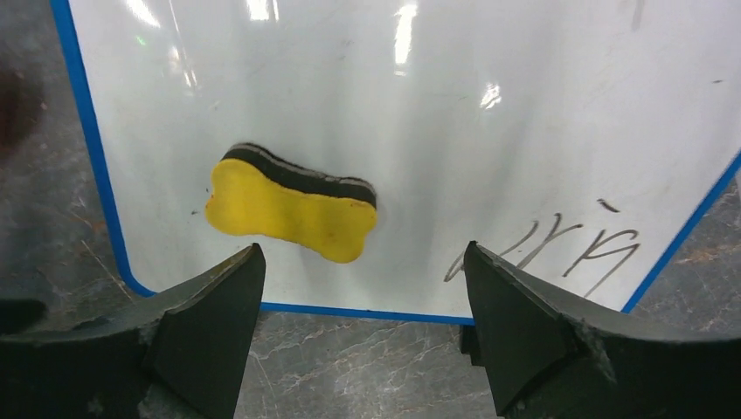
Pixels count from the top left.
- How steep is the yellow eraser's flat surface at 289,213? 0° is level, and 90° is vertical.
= 42°
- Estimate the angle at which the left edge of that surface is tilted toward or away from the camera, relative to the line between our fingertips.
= toward the camera by 1°
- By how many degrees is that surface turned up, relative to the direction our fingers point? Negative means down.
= 20
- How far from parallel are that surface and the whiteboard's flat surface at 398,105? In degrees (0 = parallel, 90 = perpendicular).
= 2°
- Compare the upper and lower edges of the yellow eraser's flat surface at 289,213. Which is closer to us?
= the upper edge
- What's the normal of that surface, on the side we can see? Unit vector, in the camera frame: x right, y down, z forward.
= (0.02, 0.51, -0.86)
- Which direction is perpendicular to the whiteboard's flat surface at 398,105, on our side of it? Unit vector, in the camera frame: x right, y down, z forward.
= (0.04, 0.52, -0.86)
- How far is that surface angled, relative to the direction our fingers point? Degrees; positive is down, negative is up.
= -20
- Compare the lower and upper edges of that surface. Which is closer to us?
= the upper edge
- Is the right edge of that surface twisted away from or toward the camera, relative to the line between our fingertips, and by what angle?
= away from the camera by 2°
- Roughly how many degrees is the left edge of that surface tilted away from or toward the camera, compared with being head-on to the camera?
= toward the camera by 6°
